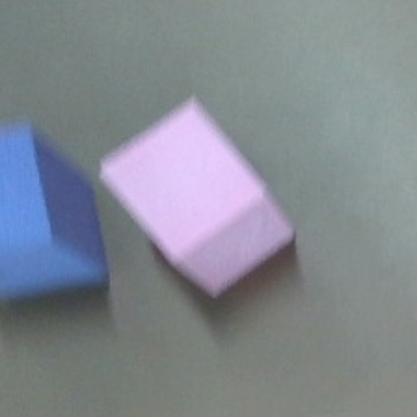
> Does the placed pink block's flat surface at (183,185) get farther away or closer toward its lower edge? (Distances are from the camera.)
closer
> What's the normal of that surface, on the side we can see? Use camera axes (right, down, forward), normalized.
x=-0.30, y=-0.35, z=-0.89
